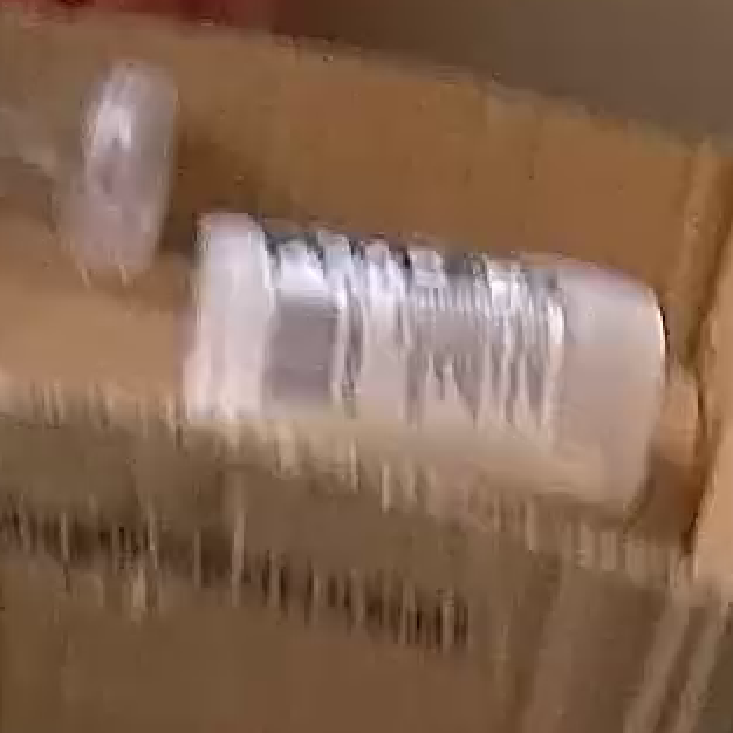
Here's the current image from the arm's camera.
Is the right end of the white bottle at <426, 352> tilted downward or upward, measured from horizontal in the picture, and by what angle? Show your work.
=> Ends: right <663, 402>; left <186, 311>
Result: 11 degrees downward
